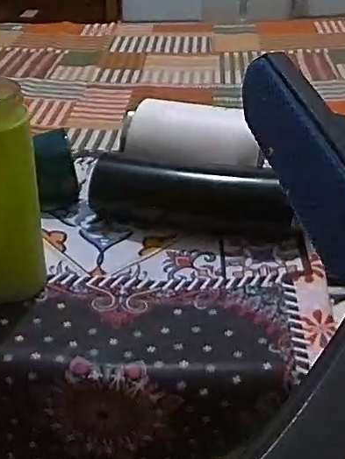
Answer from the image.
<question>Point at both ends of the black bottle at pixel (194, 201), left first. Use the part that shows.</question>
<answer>(86, 186) and (303, 210)</answer>
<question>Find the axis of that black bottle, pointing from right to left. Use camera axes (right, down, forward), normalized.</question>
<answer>x=-0.97, y=-0.18, z=0.18</answer>
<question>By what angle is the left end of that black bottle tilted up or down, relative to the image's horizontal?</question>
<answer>up by 6°</answer>
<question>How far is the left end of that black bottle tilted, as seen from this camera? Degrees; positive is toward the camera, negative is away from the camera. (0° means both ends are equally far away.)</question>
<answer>-9</answer>
